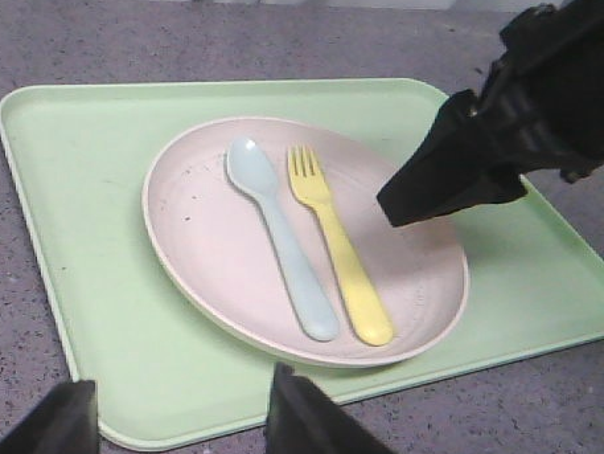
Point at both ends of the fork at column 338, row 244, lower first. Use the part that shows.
column 382, row 345 and column 295, row 145
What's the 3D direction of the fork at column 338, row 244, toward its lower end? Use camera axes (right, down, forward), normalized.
[0.28, 0.71, -0.65]
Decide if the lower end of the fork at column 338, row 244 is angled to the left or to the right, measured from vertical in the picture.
To the right
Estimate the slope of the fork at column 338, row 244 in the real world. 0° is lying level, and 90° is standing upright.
1 degree
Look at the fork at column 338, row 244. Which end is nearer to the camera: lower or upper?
The lower end
